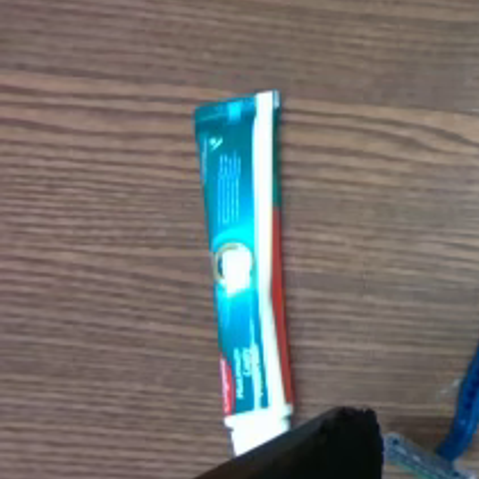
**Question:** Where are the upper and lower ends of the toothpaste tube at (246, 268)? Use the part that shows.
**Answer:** (234, 91) and (260, 449)

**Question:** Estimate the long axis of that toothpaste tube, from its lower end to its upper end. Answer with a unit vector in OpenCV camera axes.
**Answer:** x=-0.07, y=-0.97, z=0.23

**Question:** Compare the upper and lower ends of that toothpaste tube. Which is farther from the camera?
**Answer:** Upper.

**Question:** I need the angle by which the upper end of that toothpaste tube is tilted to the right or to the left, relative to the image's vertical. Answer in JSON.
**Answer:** {"direction": "left", "degrees": 4}

